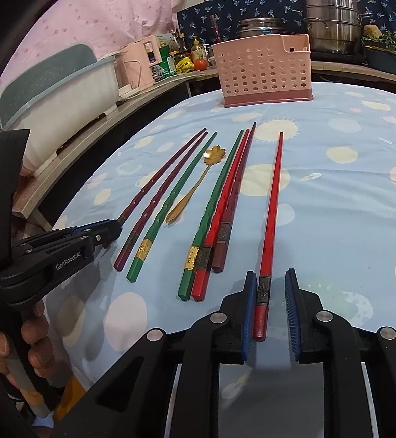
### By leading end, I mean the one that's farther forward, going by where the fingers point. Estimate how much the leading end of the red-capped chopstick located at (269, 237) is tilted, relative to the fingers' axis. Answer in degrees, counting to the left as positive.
-6

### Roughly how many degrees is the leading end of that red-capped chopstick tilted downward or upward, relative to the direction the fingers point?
Up by 35°.

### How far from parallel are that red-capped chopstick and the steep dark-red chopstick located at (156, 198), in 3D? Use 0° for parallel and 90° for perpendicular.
3°.

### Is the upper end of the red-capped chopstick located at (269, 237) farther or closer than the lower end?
Farther.

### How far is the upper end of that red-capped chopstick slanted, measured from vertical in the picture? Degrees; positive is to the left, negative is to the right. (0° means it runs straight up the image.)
-6

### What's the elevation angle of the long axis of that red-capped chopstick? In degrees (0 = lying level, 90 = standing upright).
1°.

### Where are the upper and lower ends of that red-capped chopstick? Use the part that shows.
(281, 132) and (258, 341)

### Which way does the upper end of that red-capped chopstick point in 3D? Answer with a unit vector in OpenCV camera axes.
[0.30, -0.74, 0.60]

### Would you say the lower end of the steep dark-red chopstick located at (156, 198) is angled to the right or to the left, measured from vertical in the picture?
Left.

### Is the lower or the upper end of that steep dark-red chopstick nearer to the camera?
Lower.

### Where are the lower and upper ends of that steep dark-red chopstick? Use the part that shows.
(116, 270) and (206, 132)

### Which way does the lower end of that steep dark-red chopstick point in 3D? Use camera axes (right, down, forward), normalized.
[-0.34, 0.74, -0.57]

